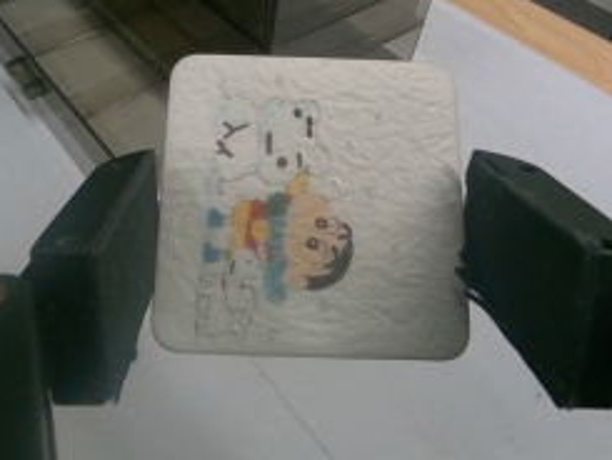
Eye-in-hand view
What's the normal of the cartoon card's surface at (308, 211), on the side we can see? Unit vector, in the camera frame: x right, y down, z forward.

[0.11, -0.17, -0.98]

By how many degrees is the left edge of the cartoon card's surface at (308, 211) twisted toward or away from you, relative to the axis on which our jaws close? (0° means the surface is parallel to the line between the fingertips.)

Toward by 1 degree

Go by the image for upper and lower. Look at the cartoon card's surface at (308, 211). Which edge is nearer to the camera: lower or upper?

Lower

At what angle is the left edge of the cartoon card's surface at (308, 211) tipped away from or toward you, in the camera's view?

Toward by 7 degrees

